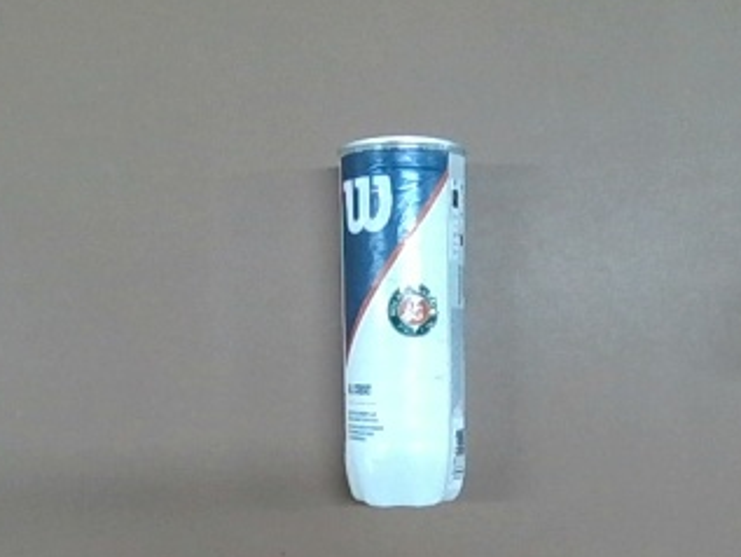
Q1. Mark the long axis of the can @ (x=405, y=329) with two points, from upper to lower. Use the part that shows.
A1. (x=409, y=136) and (x=402, y=506)

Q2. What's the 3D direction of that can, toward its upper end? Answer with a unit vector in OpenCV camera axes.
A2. (0.02, -1.00, 0.08)

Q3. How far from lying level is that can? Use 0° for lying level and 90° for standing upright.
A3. 0 deg

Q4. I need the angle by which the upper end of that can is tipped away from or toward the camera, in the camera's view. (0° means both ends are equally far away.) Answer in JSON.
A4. {"direction": "away", "degrees": 1}

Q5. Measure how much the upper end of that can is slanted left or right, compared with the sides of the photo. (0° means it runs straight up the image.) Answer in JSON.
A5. {"direction": "right", "degrees": 1}

